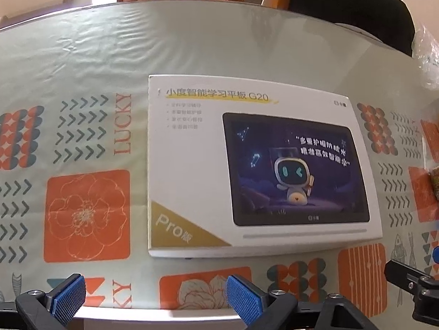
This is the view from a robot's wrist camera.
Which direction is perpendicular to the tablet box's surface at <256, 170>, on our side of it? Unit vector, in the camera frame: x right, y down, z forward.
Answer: [0.21, -0.40, -0.90]
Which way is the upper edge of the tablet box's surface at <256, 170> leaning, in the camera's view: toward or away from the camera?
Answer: away
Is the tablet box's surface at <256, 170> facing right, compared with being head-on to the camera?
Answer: yep
